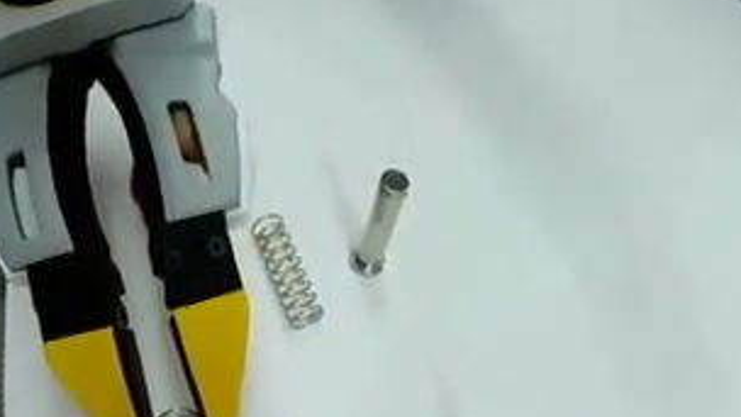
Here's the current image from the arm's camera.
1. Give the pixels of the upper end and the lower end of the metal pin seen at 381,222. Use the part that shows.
399,170 and 361,273
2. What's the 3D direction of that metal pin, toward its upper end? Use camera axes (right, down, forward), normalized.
(0.19, -0.59, -0.79)
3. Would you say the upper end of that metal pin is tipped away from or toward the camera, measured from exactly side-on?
Toward
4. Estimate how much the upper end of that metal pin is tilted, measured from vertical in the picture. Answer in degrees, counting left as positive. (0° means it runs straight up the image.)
-20
